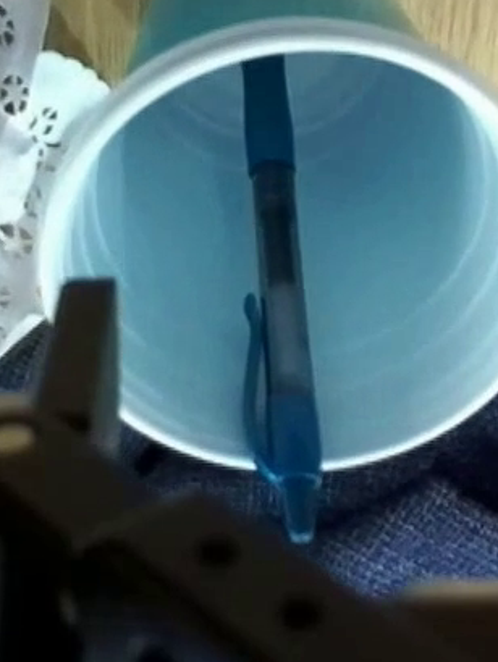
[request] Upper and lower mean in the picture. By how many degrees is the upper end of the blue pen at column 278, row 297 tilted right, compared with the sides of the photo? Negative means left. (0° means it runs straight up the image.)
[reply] -2
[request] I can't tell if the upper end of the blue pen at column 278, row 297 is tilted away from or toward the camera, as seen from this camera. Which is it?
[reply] Away
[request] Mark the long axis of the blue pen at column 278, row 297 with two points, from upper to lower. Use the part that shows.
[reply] column 269, row 58 and column 287, row 545
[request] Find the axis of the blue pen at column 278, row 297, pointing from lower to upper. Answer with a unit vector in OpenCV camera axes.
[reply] x=-0.02, y=-0.85, z=0.52
